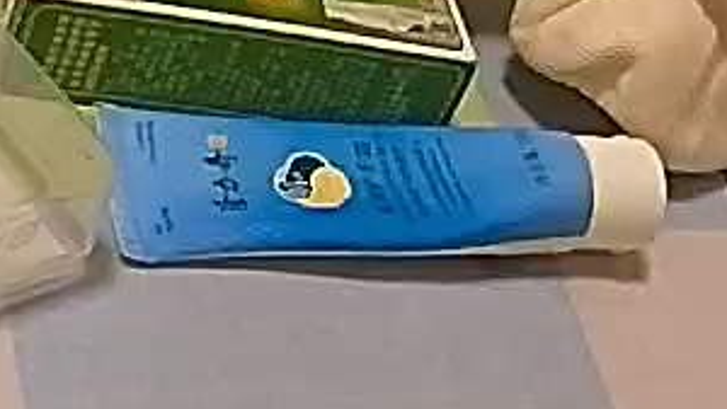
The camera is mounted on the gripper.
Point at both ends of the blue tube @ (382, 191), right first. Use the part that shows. (662, 198) and (100, 186)
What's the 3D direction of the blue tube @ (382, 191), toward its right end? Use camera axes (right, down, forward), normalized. (0.97, 0.01, 0.25)
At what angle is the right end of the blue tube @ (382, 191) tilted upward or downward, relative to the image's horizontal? downward by 1°
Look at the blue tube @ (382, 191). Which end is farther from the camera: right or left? the right end
